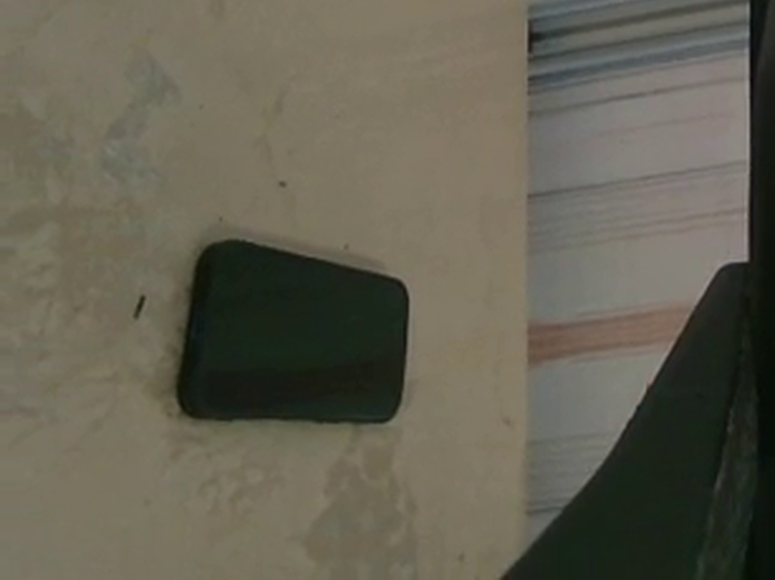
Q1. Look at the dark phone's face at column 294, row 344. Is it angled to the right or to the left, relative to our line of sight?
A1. Right.

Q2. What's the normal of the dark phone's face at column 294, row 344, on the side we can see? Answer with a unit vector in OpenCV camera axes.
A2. [0.83, -0.07, -0.56]

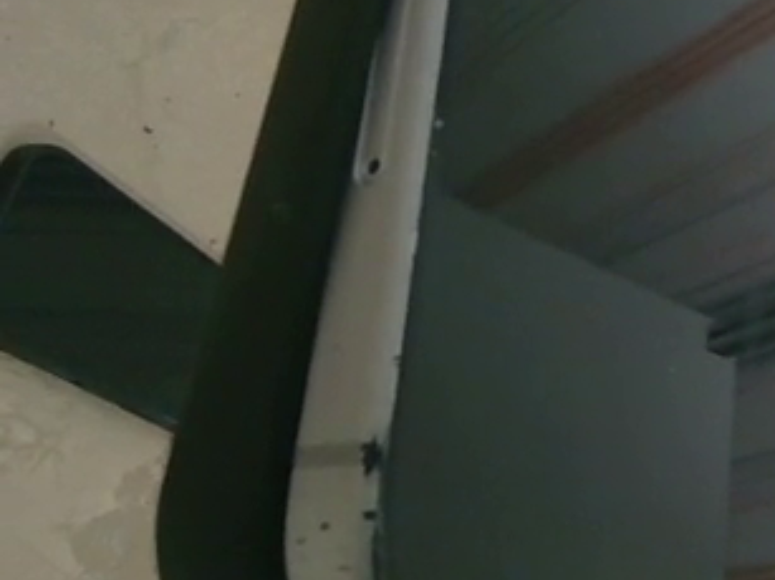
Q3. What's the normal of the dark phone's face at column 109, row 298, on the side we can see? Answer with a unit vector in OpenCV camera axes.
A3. [0.85, 0.06, -0.52]

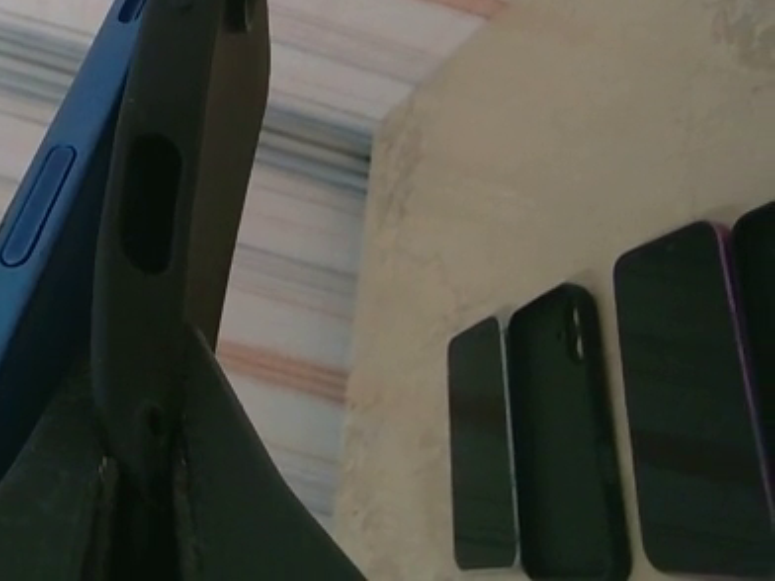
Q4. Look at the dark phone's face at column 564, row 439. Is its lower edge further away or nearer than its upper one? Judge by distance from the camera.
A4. Nearer.

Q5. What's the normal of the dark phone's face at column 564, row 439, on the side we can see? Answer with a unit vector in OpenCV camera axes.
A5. [-0.89, -0.22, -0.40]

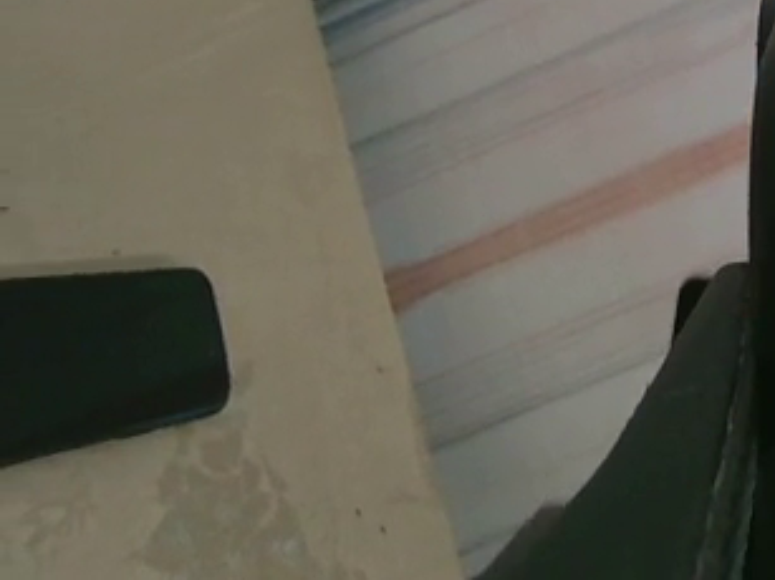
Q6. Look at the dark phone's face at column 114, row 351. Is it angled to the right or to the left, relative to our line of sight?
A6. Right.

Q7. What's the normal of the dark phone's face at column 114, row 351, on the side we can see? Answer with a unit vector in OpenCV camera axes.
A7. [0.79, -0.30, -0.54]

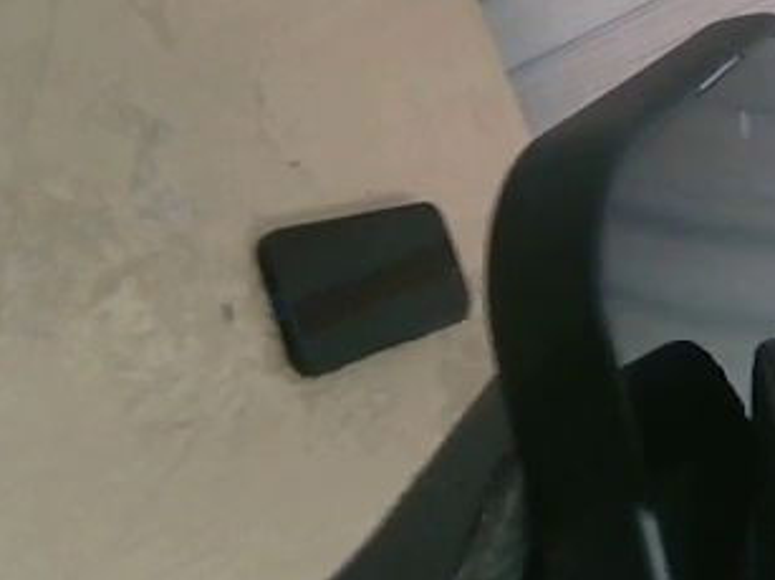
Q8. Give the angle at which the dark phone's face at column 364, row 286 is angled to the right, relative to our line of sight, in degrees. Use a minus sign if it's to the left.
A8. 49

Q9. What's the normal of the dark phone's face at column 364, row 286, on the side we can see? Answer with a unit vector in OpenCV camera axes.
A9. [0.73, -0.28, -0.62]

